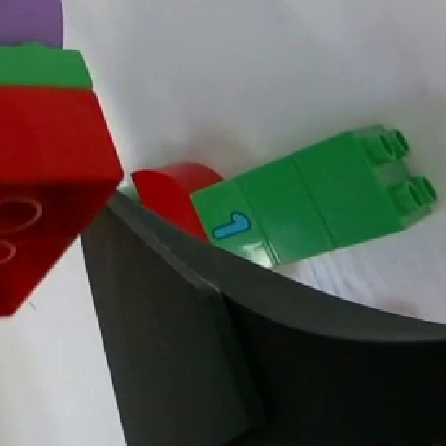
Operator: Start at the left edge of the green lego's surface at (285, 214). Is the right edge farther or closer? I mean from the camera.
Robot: closer
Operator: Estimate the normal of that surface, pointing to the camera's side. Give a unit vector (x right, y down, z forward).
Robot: [-0.42, 0.19, -0.89]
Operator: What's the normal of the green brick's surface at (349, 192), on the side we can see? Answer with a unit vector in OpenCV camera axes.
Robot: [-0.42, 0.19, -0.89]
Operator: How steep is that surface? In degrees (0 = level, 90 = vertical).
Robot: 1 deg
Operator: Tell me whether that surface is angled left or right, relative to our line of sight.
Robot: left
